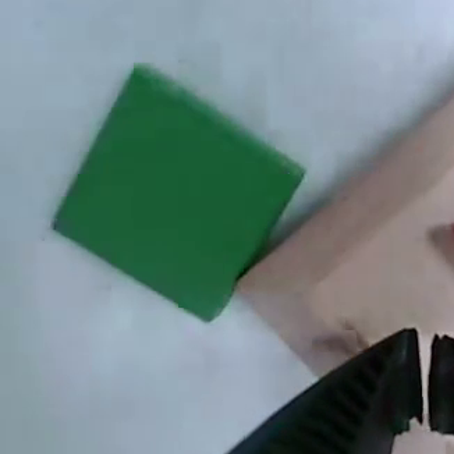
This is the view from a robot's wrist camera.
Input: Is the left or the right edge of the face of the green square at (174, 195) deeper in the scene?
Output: Left.
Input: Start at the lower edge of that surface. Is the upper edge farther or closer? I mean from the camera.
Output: Closer.
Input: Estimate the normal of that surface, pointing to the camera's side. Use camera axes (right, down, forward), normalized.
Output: x=-0.35, y=0.21, z=-0.91
